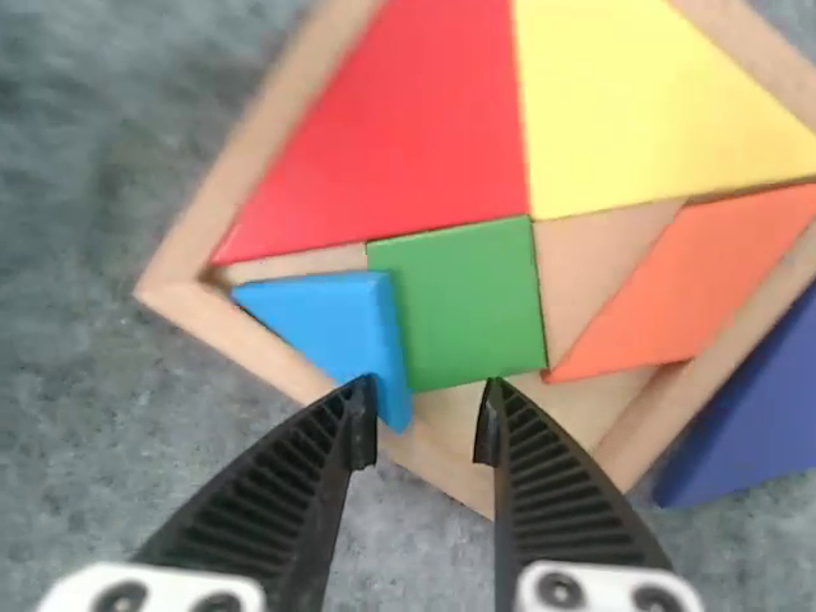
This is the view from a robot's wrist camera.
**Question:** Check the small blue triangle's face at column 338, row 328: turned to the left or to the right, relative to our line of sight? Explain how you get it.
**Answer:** Normal (right, down, forward): x=-0.18, y=0.40, z=-0.90
Result: To the left.

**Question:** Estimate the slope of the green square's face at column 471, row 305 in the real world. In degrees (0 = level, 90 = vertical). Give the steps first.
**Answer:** Normal (right, down, forward): x=0.05, y=0.27, z=-0.96
Up: x=0.02, y=0.21, z=-0.98
Result: 3 deg.

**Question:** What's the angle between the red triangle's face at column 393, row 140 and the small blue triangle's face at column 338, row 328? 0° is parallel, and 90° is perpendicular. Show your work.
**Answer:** Normal (right, down, forward): x=0.07, y=0.20, z=-0.98
Other normal: x=-0.18, y=0.40, z=-0.90
Result: 19 deg.

